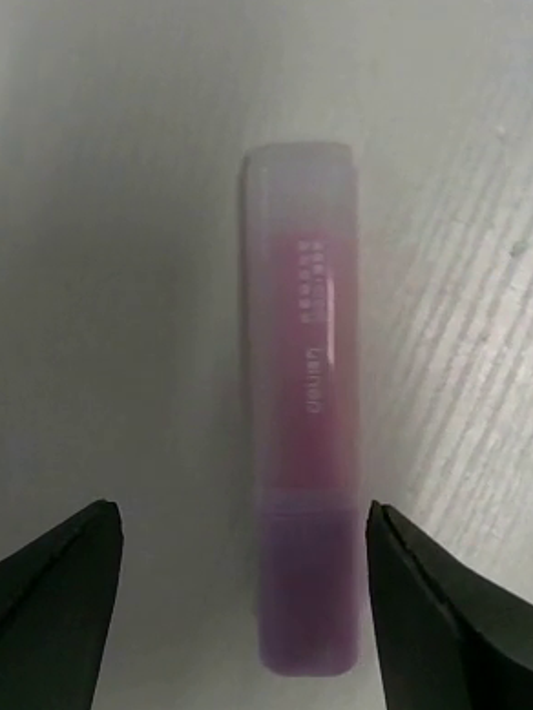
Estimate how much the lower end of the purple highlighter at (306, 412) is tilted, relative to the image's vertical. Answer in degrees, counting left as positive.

-1

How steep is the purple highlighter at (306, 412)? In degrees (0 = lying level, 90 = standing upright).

7 deg

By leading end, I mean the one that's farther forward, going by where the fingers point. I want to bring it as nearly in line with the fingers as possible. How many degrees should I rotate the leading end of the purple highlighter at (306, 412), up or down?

turn it 44 deg down

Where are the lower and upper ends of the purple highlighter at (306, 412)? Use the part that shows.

(312, 674) and (301, 143)

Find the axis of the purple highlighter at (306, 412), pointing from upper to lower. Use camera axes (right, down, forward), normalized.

x=0.03, y=1.00, z=-0.03

